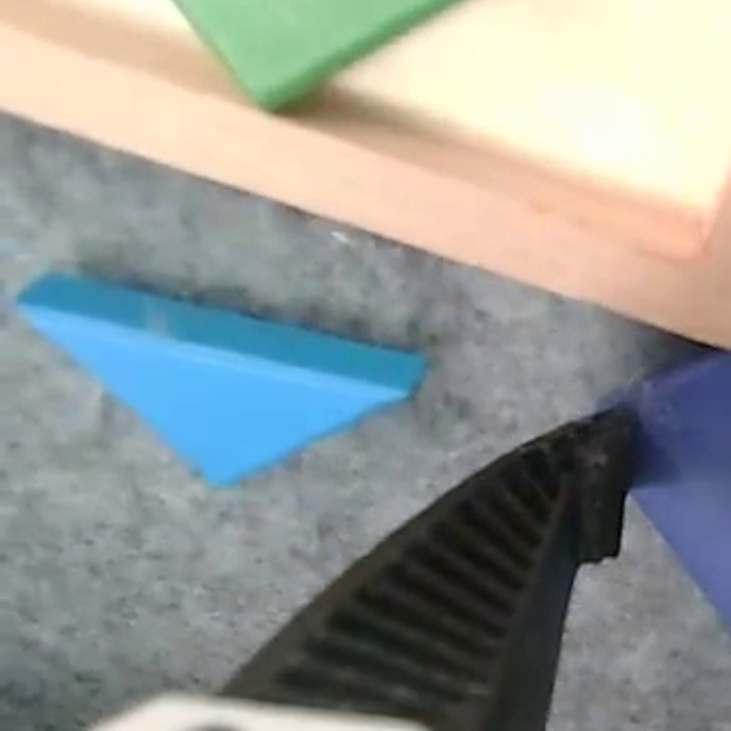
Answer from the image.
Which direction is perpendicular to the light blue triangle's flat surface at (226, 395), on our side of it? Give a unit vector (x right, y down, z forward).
[-0.31, 0.64, -0.70]

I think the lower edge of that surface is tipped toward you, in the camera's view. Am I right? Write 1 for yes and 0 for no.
0

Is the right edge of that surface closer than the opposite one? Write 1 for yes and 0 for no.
1

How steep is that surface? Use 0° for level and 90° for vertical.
2°

